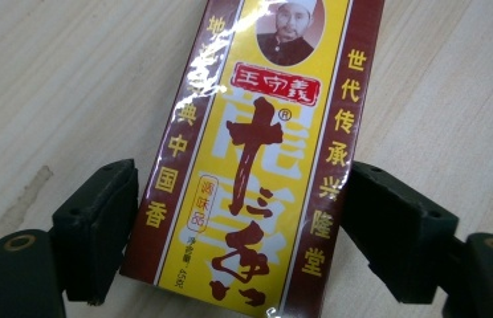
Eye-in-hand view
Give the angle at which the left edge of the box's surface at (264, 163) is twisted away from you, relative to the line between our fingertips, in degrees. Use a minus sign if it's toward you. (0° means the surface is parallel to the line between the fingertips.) 3
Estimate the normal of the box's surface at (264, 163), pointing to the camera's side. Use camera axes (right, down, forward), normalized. [0.06, -0.14, -0.99]
